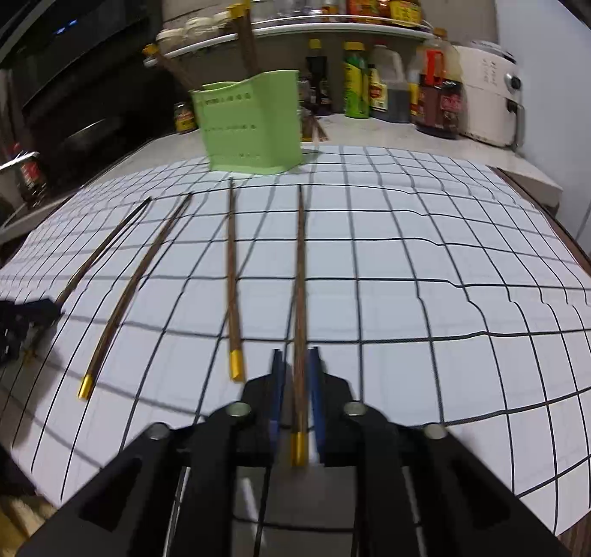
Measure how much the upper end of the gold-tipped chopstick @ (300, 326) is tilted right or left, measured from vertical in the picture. 0 degrees
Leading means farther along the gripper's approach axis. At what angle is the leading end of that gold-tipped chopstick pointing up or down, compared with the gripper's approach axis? 32 degrees up
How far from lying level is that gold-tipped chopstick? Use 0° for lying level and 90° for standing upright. 0 degrees
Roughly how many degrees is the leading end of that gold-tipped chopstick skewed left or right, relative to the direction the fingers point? 1 degree right
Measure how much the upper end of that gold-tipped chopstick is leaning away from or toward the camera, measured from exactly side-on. 50 degrees away from the camera
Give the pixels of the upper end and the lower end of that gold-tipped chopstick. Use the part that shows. (301, 186) and (298, 466)
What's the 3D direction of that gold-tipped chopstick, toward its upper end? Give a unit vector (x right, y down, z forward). (0.02, -0.69, 0.72)
